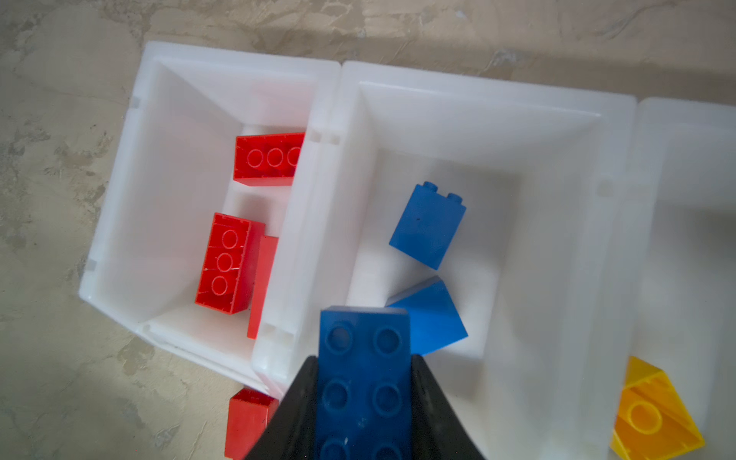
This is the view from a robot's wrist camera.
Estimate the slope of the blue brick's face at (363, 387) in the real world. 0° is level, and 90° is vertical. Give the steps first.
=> Normal (right, down, forward): x=-0.13, y=-0.20, z=-0.97
Up: x=-0.18, y=-0.08, z=-0.98
Result: 7 degrees.
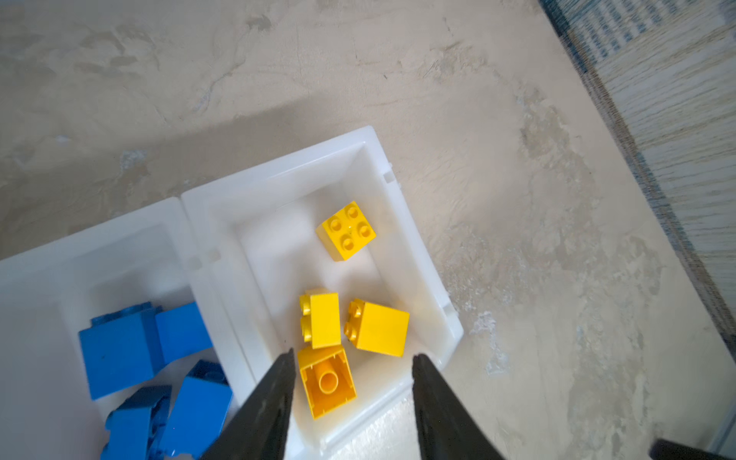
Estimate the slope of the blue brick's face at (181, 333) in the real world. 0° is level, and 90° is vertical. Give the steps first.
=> Normal (right, down, forward): x=0.31, y=-0.12, z=-0.94
Up: x=0.30, y=-0.13, z=-0.95
Result: 1 degree.
